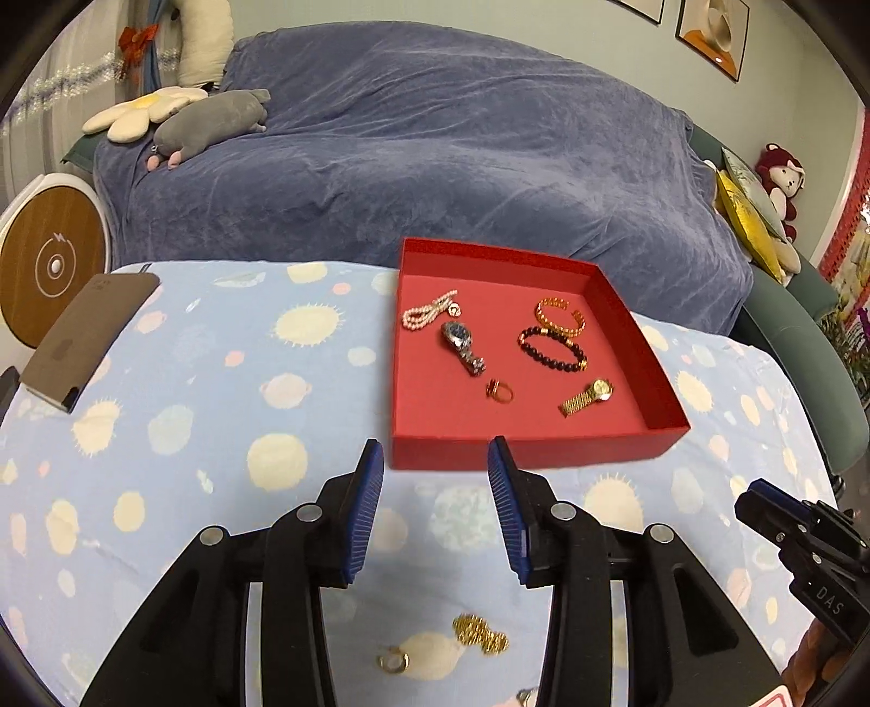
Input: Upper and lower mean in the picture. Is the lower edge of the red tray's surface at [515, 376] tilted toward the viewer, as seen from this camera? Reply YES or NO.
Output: YES
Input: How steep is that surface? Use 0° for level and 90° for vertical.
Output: 1°
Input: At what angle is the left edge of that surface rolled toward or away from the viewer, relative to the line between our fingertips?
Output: 7° toward
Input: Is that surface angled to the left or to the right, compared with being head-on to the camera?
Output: right
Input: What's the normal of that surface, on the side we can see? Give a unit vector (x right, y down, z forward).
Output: [0.13, -0.68, -0.73]
